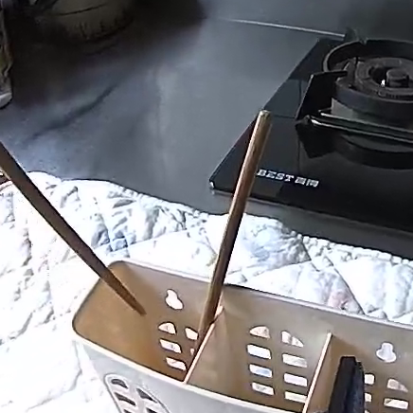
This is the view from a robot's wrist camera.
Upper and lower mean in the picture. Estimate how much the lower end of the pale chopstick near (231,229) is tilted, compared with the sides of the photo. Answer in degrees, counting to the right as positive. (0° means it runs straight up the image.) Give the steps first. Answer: Ends: lower (200,348); upper (267,111)
Result: -16
